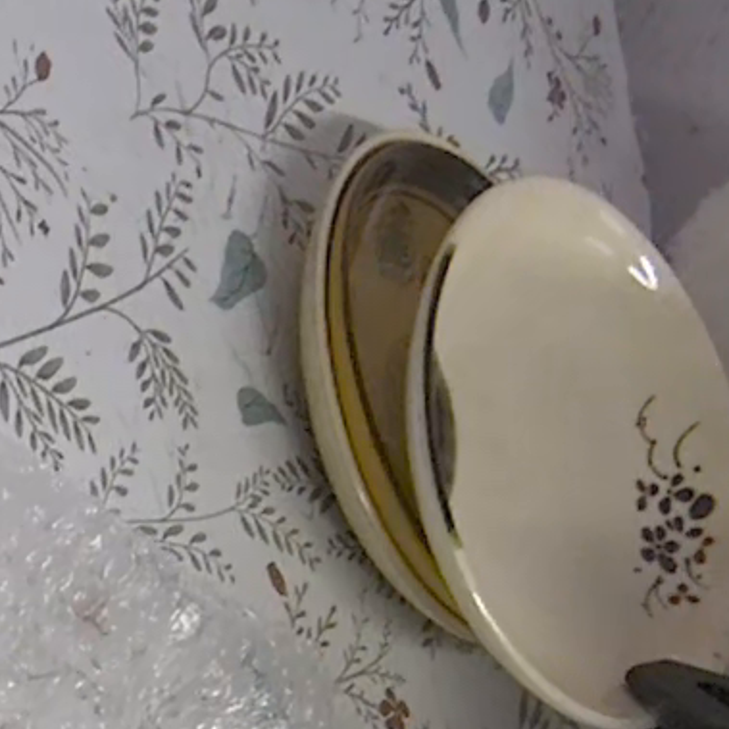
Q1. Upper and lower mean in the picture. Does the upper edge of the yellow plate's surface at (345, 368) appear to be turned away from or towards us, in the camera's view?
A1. Away from us

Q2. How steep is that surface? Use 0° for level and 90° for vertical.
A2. 2 degrees

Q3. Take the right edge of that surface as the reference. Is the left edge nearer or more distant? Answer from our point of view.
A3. Nearer

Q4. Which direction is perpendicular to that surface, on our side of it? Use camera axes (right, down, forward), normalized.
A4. (0.85, -0.36, -0.39)

